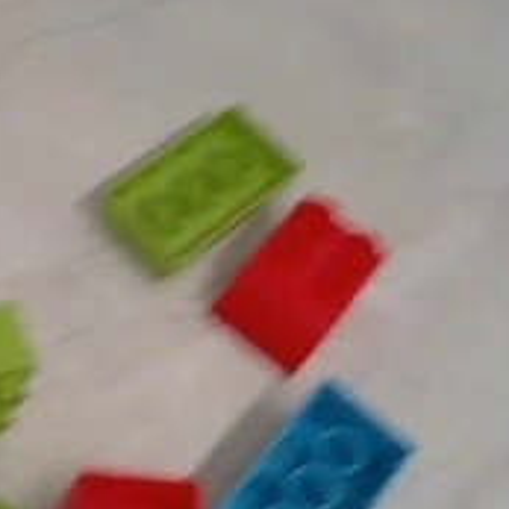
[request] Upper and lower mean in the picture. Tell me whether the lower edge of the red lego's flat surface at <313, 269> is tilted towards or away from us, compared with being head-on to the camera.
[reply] towards us
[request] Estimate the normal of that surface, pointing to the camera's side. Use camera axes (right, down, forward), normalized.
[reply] [0.36, -0.51, -0.78]
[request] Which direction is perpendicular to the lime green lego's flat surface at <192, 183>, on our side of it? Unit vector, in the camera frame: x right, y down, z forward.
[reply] [0.43, -0.52, -0.74]
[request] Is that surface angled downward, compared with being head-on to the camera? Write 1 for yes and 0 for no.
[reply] 0
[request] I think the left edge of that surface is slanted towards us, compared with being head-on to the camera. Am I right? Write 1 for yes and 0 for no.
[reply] 1
